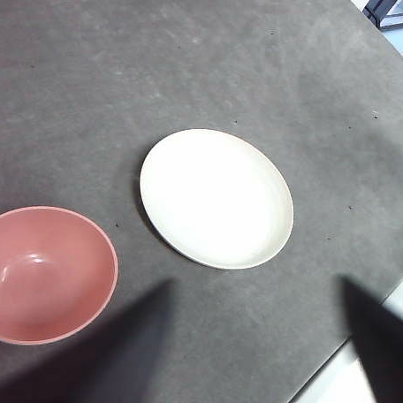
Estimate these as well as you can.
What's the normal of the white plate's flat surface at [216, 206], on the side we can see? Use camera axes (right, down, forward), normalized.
x=0.32, y=-0.51, z=-0.80
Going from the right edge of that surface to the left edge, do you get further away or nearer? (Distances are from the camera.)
nearer
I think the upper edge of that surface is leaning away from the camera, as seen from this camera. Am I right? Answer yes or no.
yes
